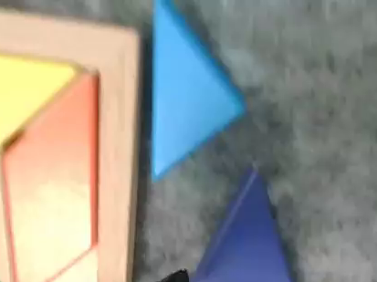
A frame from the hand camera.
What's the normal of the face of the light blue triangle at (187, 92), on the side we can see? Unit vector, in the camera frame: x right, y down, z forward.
x=-0.18, y=0.24, z=-0.95

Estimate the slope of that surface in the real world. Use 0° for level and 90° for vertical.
5°

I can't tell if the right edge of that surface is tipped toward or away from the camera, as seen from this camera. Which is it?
Toward

